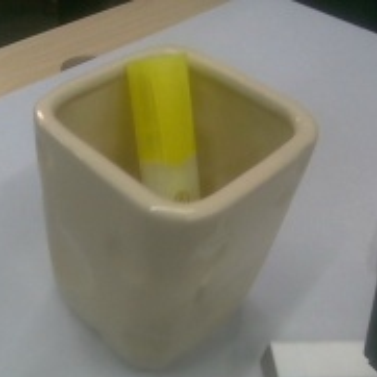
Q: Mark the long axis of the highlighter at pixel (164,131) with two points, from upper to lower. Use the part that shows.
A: (158,54) and (169,202)
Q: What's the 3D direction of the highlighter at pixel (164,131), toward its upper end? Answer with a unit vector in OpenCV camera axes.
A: (-0.07, -0.98, -0.18)
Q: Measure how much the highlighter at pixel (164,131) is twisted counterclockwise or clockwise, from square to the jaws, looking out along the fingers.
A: counterclockwise by 6°
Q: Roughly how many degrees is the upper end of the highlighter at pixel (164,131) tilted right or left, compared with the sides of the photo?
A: left by 4°
